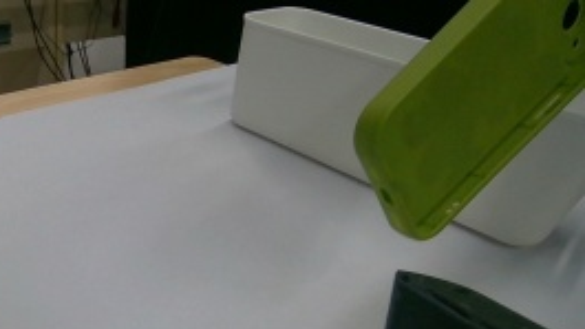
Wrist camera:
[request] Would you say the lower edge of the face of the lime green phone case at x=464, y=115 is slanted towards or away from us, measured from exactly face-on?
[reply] Away
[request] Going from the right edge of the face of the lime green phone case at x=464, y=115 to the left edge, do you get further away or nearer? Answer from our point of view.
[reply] Nearer
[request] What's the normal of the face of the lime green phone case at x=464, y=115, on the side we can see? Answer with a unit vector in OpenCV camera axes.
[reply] x=0.67, y=0.24, z=-0.71
